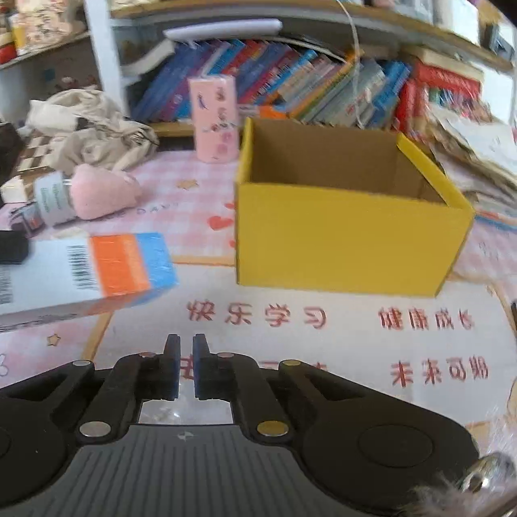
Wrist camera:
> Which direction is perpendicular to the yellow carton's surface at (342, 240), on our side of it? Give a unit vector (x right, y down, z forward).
x=-0.05, y=0.67, z=-0.74
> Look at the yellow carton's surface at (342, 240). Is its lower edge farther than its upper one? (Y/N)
Y
